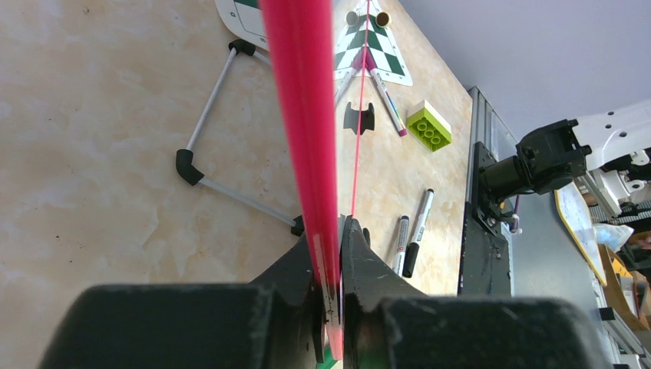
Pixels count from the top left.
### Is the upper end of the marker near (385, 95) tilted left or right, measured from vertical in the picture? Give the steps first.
Ends: upper (365, 54); lower (404, 135)
Result: Left.

